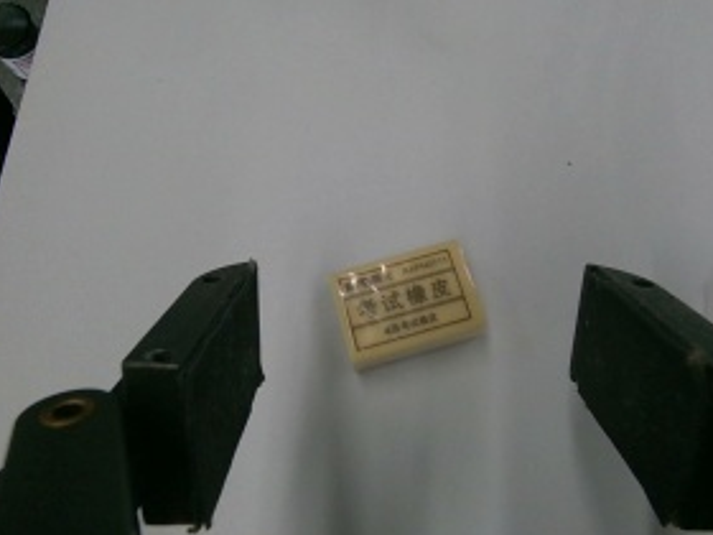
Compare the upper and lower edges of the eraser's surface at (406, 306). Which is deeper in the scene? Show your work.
Normal (right, down, forward): [-0.07, -0.30, -0.95]
Result: upper
